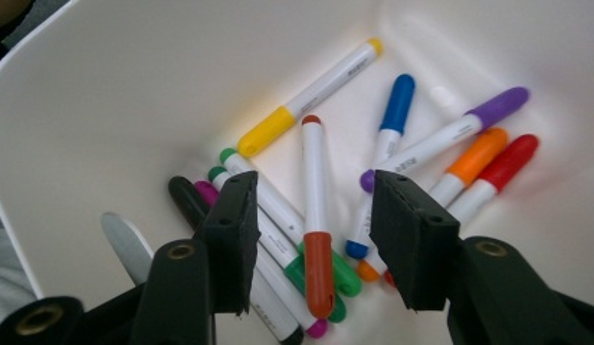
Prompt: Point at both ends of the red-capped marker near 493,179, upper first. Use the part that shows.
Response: 534,135 and 456,219

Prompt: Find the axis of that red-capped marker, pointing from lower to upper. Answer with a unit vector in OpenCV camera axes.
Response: (0.70, -0.71, 0.06)

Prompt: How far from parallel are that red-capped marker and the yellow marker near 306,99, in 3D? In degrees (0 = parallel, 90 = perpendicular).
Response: 7 deg

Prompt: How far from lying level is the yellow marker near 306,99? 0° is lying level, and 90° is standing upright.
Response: 2 deg

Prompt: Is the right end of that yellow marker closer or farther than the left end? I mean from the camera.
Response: farther

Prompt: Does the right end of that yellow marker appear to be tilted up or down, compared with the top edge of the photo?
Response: up

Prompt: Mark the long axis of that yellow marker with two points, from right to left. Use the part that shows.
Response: 380,41 and 240,153

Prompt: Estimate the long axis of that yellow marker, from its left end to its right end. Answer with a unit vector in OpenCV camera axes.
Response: (0.77, -0.63, 0.11)

